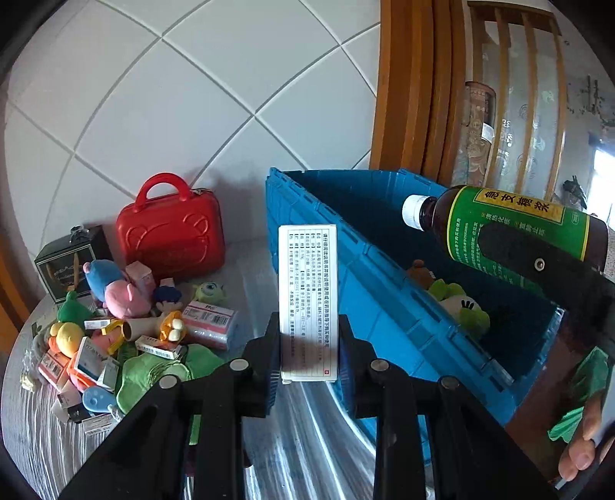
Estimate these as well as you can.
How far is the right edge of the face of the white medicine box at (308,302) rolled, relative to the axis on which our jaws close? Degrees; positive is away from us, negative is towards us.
-4
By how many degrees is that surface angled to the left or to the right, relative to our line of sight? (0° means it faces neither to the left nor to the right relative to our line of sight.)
Left by 3 degrees.
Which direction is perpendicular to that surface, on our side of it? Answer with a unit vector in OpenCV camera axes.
x=-0.06, y=-0.18, z=-0.98
